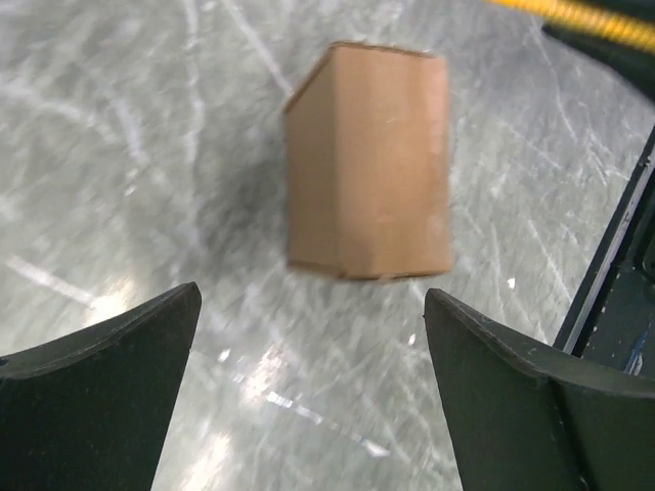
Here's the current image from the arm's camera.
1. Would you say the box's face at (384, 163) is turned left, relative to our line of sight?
No.
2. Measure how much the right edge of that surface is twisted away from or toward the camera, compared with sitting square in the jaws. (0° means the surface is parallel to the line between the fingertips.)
18° away from the camera.
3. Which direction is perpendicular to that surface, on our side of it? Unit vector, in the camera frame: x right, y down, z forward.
[0.30, 0.01, -0.95]
